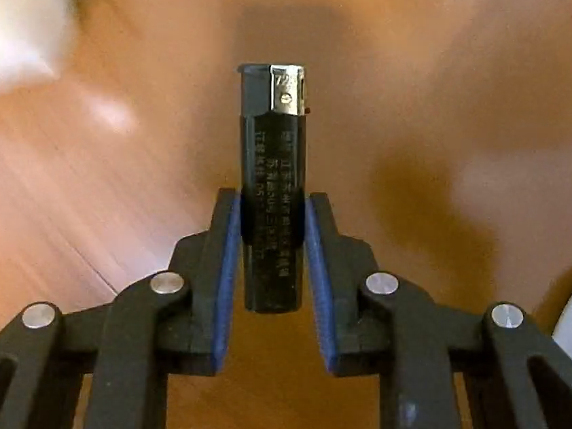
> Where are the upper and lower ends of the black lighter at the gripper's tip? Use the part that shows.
(271, 64) and (274, 314)
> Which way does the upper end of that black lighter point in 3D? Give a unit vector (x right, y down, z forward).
(-0.01, -0.97, -0.25)
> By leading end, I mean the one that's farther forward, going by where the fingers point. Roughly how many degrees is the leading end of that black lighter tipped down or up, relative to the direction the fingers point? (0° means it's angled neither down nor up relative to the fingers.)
up by 73 degrees
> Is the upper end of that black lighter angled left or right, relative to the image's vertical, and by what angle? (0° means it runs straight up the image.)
left by 1 degree
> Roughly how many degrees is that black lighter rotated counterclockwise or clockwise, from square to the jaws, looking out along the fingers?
counterclockwise by 1 degree
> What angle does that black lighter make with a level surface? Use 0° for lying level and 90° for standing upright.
11 degrees
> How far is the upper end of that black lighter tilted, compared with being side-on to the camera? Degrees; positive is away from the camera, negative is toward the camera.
-12
